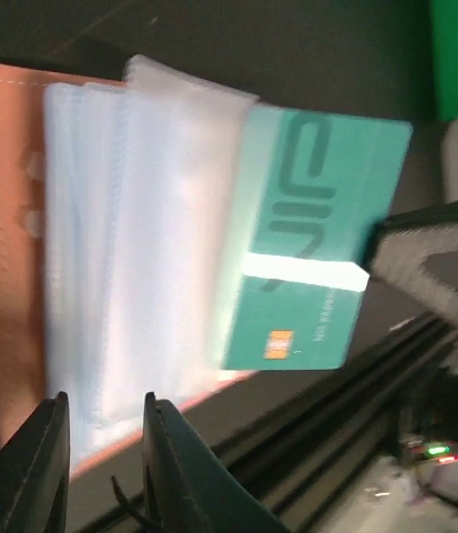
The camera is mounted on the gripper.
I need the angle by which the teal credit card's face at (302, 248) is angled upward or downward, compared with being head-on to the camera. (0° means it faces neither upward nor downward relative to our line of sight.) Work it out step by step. Normal (right, down, forward): x=0.40, y=0.31, z=-0.86
Result: 19 degrees down.
